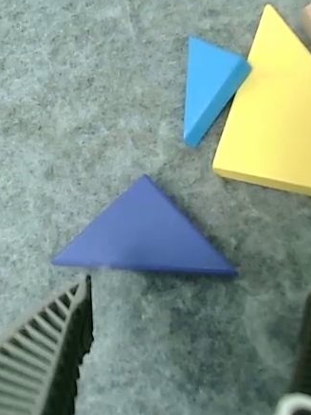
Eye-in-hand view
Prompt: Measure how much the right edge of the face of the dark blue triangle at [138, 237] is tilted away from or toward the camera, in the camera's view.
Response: Toward by 18 degrees

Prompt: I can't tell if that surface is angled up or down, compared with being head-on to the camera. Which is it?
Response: Up

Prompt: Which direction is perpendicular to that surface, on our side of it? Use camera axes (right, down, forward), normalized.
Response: x=-0.28, y=-0.24, z=-0.93

